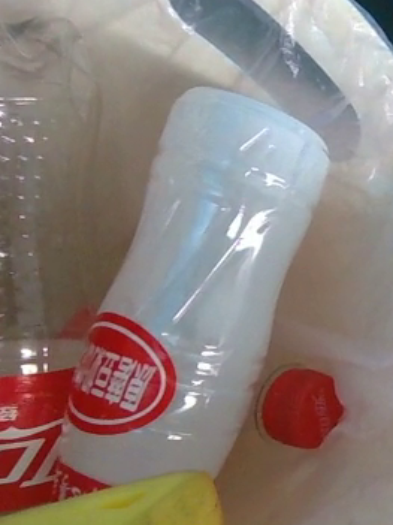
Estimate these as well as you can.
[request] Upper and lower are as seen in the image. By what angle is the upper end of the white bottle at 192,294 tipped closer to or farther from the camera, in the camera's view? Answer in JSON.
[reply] {"direction": "farther", "degrees": 4}
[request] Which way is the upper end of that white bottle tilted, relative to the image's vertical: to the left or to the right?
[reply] Right.
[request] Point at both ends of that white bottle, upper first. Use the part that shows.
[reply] 268,105 and 111,504
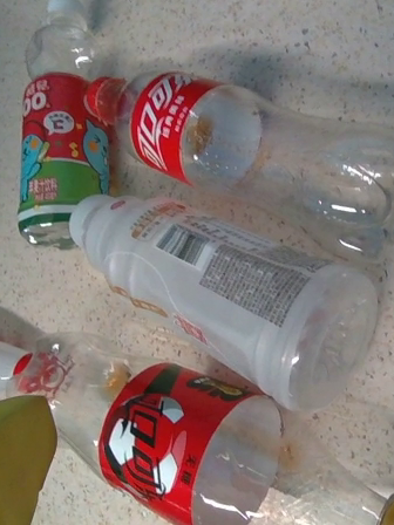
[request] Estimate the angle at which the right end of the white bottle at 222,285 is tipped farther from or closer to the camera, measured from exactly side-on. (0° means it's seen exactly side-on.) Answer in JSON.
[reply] {"direction": "closer", "degrees": 42}
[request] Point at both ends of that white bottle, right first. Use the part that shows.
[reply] 362,361 and 77,207
